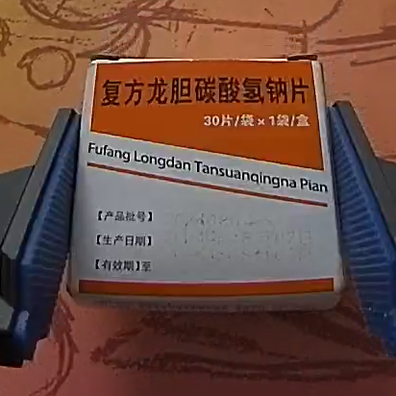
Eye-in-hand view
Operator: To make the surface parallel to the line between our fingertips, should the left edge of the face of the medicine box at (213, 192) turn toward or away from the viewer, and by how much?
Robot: Turn it toward the viewer by 1°
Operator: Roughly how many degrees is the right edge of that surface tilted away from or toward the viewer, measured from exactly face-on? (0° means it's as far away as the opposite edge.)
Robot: Toward the viewer by 1°
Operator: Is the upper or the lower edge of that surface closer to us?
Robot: The lower edge
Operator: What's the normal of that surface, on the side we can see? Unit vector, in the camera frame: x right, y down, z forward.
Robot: [-0.03, -0.26, -0.96]
